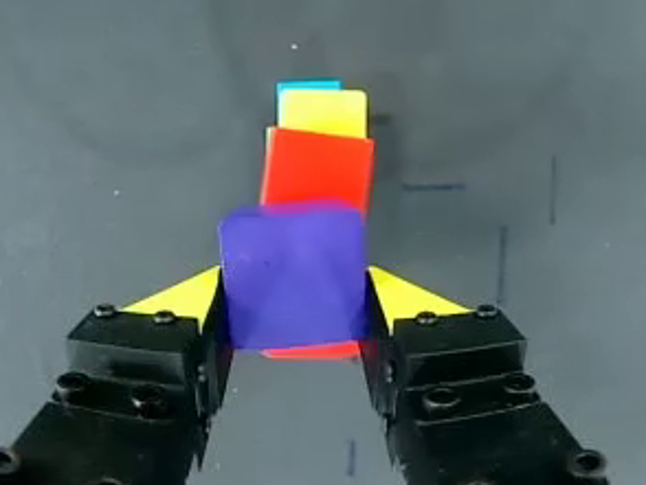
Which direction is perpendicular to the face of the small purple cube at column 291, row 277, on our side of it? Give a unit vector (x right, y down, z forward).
[0.10, 0.20, -0.97]
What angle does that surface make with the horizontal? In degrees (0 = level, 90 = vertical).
5 deg.
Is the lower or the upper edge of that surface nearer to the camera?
The upper edge.
